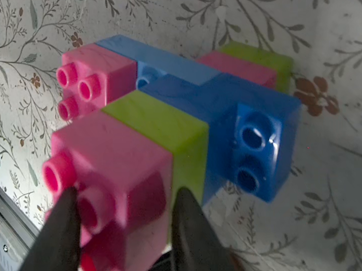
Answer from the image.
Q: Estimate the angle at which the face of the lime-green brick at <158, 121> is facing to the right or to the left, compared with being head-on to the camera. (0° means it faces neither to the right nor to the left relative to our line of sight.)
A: right by 6 degrees
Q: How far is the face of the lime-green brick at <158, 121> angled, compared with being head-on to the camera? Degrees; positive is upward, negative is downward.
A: 58
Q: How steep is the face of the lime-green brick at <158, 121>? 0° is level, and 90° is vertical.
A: 89 degrees
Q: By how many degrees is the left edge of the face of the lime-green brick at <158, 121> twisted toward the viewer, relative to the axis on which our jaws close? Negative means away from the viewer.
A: 1
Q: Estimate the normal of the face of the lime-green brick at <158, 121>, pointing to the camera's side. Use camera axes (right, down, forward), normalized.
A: x=0.08, y=-0.82, z=-0.56
